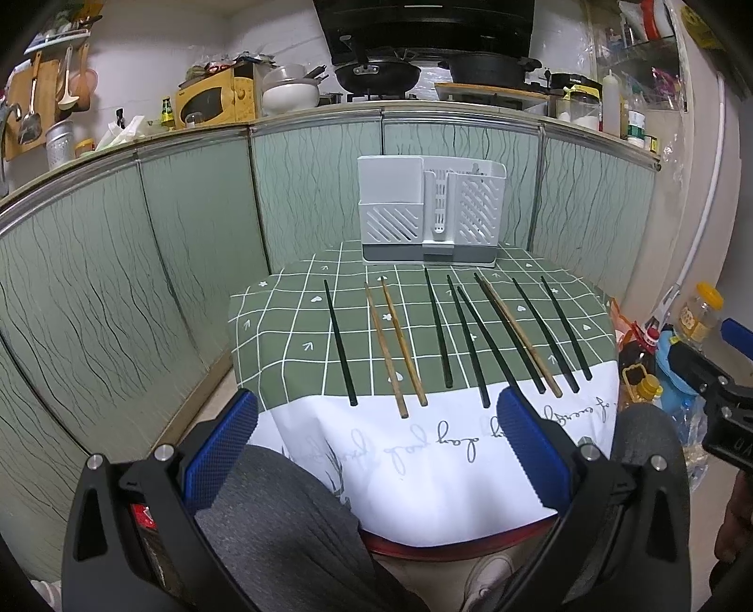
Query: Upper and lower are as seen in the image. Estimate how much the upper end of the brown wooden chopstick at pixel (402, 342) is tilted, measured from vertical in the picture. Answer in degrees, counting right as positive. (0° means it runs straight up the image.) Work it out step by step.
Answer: Ends: upper (381, 278); lower (423, 406)
Result: -18
